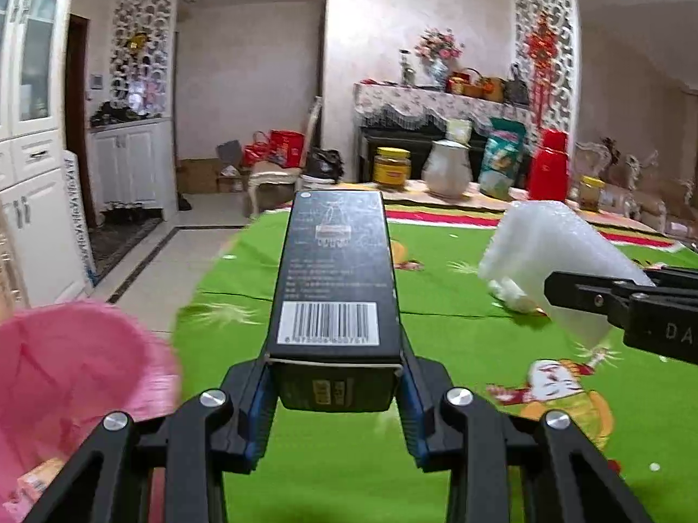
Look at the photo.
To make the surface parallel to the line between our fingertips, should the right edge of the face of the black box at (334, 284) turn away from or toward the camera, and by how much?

turn it 1° away from the camera

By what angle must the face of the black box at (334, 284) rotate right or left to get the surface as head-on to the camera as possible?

0°

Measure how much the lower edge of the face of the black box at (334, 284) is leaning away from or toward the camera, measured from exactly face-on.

42° toward

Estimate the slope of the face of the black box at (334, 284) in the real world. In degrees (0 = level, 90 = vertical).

19°

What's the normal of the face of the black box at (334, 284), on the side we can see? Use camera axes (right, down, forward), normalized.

(0.03, -0.72, -0.70)

